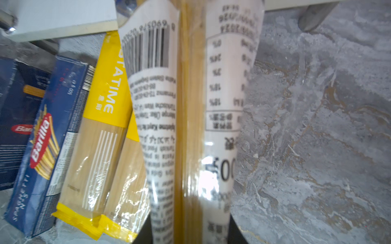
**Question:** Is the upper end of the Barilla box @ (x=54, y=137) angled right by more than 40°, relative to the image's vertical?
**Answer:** no

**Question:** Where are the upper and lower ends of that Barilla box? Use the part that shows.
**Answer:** (x=75, y=58) and (x=27, y=238)

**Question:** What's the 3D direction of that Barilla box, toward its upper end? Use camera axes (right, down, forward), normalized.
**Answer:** x=0.24, y=-0.97, z=0.04

